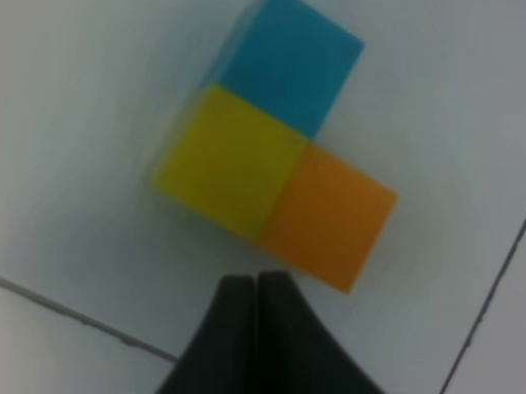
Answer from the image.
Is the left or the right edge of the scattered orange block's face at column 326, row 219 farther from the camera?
Right
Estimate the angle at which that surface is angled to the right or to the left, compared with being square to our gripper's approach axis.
Right by 16°
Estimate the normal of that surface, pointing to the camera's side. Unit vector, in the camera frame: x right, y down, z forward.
x=0.34, y=0.15, z=-0.93
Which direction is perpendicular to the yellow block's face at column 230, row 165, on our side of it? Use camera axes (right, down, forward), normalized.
x=0.33, y=0.08, z=-0.94
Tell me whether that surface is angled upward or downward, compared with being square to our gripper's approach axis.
Up
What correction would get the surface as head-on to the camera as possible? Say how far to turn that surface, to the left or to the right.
Turn it left by 16°
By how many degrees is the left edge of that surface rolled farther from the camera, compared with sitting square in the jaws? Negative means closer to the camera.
-14
